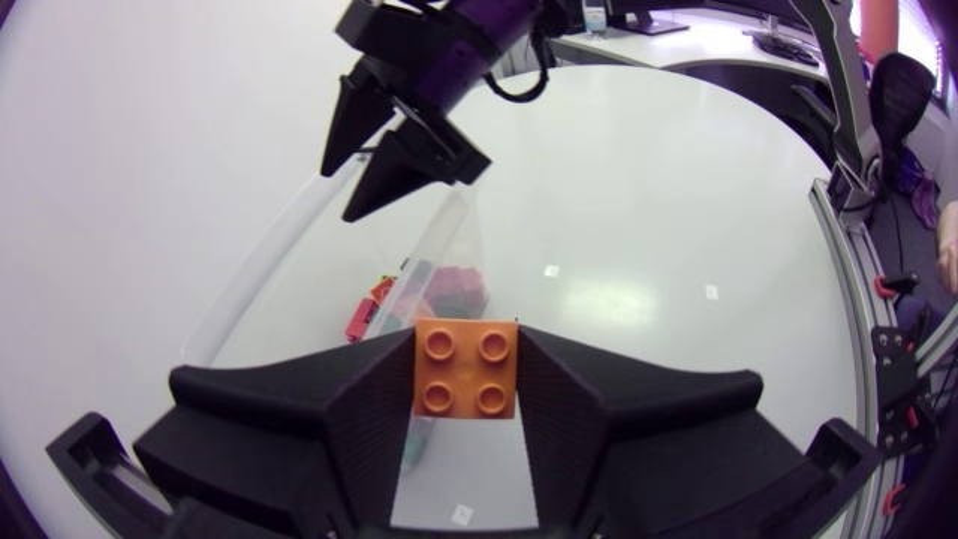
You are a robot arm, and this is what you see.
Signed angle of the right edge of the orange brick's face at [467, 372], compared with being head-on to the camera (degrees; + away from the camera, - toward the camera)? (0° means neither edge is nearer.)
-2

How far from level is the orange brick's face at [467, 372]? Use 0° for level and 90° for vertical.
36 deg

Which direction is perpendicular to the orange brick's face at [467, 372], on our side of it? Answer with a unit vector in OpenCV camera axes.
(0.00, -0.11, -0.99)

